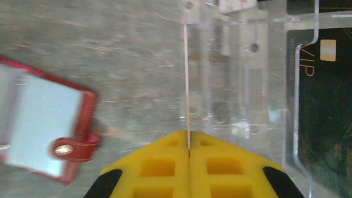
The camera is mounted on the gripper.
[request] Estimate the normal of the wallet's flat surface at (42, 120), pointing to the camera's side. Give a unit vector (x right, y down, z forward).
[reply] x=-0.12, y=0.24, z=-0.96
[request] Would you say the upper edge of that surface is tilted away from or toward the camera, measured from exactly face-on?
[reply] Toward the camera
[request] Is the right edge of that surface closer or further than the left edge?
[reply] Closer
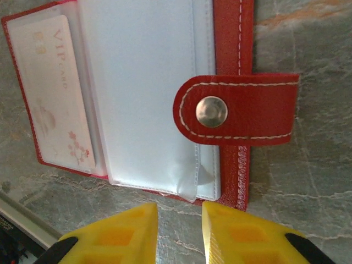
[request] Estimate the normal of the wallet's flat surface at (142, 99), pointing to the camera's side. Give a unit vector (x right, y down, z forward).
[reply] x=-0.40, y=0.29, z=-0.87
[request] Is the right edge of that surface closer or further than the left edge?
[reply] Closer
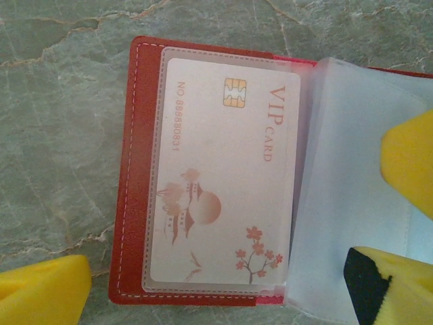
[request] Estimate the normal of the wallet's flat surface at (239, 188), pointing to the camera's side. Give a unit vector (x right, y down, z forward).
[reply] x=0.07, y=-0.04, z=-1.00
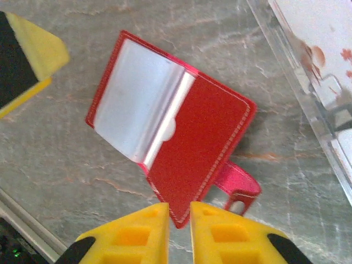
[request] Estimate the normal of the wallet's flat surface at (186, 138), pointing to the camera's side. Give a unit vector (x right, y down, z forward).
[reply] x=-0.63, y=-0.05, z=-0.77
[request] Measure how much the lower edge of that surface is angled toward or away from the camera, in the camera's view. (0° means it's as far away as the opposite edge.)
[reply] 2° toward the camera
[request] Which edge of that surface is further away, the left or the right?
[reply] The left edge
